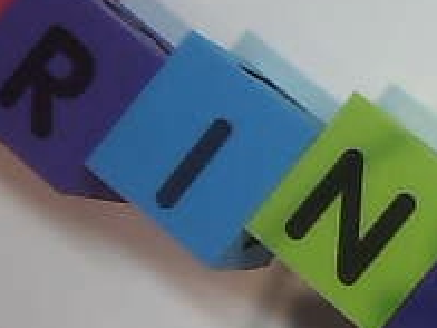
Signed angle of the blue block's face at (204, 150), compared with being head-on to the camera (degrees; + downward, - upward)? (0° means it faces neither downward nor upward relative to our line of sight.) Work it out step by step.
Normal (right, down, forward): [-0.38, -0.10, -0.92]
Result: -7

